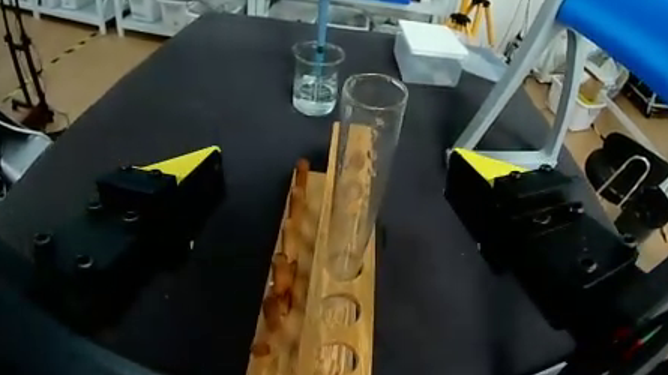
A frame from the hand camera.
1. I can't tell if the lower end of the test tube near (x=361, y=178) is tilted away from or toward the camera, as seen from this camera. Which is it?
away from the camera
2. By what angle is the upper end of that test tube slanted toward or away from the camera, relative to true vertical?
1 deg toward the camera
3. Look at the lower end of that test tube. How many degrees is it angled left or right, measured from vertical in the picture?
11 deg left
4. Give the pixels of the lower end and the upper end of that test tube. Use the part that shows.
(x=340, y=280) and (x=379, y=74)
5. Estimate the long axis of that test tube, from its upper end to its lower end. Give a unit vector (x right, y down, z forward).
[-0.07, 0.64, 0.77]
